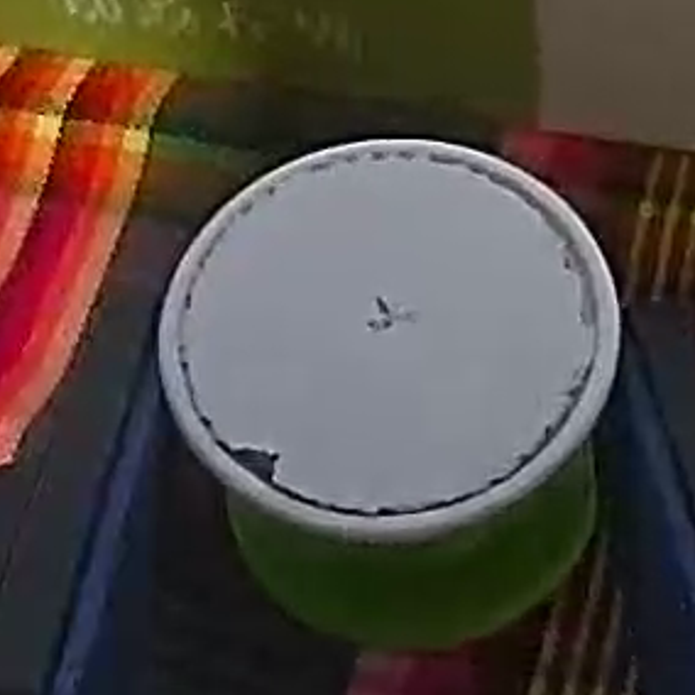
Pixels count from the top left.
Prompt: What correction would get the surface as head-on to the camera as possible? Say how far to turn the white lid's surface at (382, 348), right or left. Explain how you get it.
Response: Normal (right, down, forward): (-0.07, -0.46, -0.88)
Result: Turn it right by 3°.

